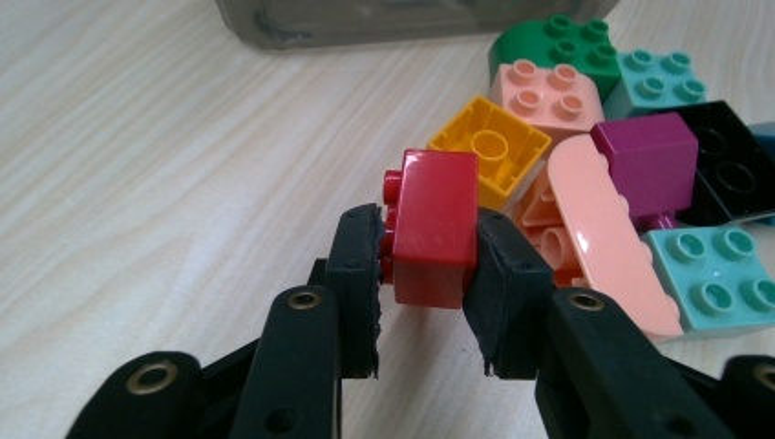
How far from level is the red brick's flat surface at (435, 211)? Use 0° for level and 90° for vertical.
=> 6°.
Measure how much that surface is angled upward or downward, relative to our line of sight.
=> 27° up.
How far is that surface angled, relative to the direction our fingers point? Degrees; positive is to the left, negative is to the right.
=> 3
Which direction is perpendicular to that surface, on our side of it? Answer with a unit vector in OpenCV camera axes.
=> x=-0.03, y=-0.44, z=-0.90
